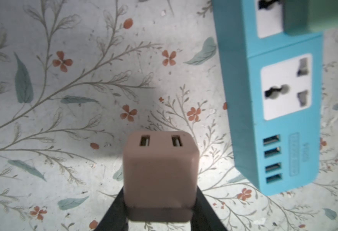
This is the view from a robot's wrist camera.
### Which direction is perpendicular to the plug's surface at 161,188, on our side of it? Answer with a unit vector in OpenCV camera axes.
x=0.06, y=0.25, z=-0.97

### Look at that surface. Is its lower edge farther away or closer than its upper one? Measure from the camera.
farther away

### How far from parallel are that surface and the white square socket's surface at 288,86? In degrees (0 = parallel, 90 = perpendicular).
5 degrees

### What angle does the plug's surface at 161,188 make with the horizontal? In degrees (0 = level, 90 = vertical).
5 degrees

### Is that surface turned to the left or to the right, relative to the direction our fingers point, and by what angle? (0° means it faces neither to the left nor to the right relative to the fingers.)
left by 2 degrees

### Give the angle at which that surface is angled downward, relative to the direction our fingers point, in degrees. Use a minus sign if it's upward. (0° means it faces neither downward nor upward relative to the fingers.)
-12

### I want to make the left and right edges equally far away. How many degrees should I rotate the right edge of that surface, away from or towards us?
0 degrees

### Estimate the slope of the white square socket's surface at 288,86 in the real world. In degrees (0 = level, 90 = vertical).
0 degrees

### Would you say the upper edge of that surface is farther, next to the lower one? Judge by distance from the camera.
nope

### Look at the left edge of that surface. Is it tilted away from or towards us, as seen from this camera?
towards

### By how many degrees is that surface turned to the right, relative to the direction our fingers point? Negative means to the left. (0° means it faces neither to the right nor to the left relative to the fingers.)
3

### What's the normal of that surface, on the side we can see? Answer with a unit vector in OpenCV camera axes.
x=0.13, y=0.24, z=-0.96

